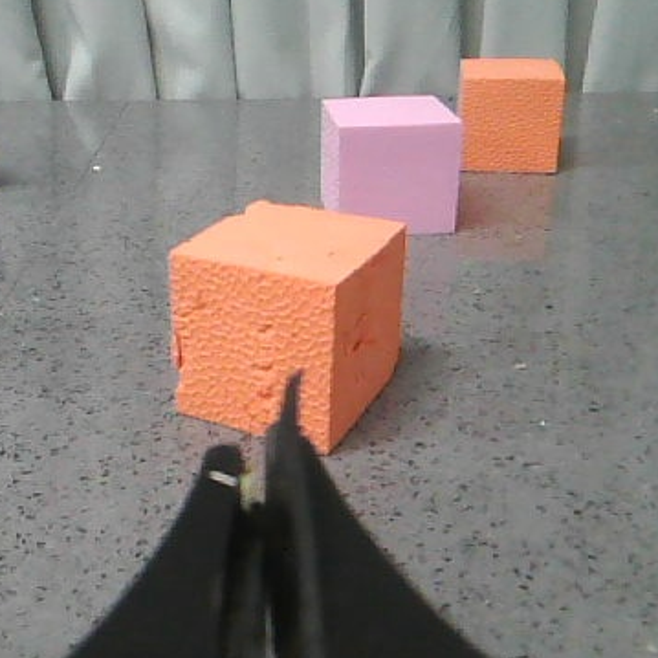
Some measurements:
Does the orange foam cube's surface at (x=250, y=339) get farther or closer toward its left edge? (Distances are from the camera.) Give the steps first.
Normal (right, down, forward): (-0.42, 0.39, -0.82)
Result: farther
